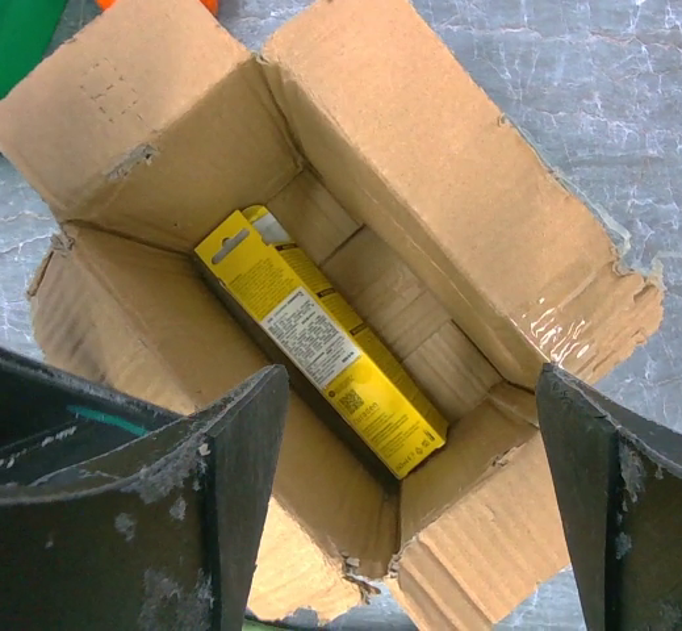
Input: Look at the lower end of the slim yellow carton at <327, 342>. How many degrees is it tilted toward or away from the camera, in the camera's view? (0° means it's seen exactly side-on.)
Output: toward by 6°
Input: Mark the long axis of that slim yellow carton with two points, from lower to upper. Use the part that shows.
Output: <429, 456> and <221, 222>
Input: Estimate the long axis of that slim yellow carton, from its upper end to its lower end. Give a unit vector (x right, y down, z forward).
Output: [0.66, 0.74, -0.12]
